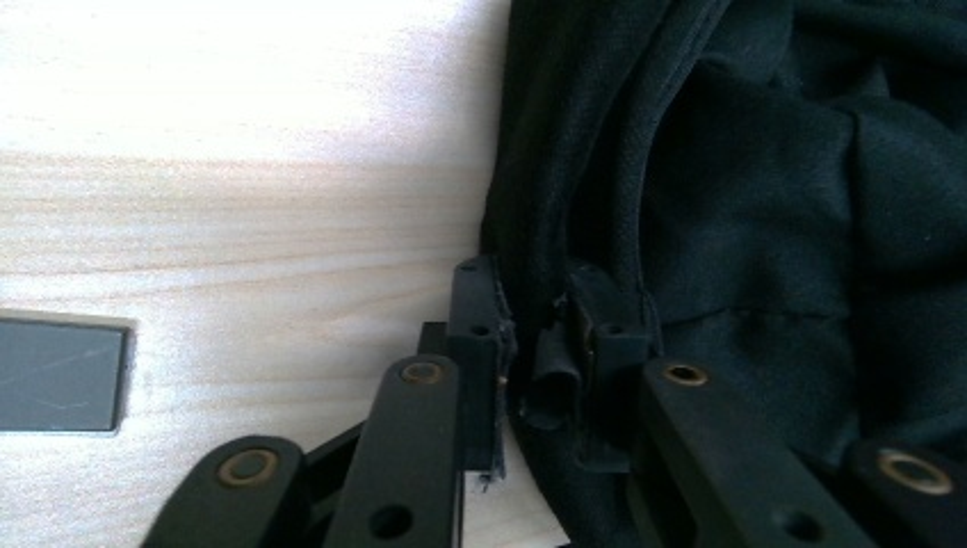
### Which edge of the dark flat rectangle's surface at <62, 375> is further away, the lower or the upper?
The lower edge

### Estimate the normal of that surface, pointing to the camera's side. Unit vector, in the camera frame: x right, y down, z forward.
x=0.35, y=0.12, z=-0.93

